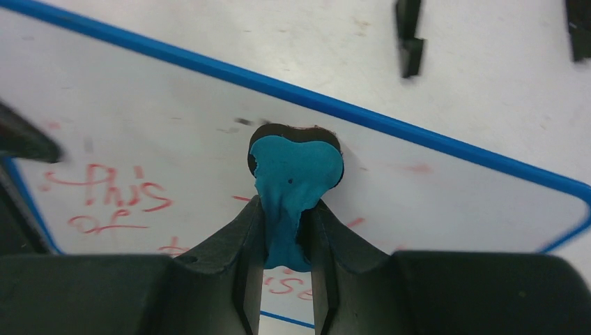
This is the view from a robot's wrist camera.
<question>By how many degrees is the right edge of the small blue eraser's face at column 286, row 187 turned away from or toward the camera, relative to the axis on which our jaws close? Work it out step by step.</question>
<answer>Normal (right, down, forward): (0.04, 0.32, -0.95)
Line between the fingertips: (1.00, 0.00, 0.01)
Result: away from the camera by 1 degree</answer>
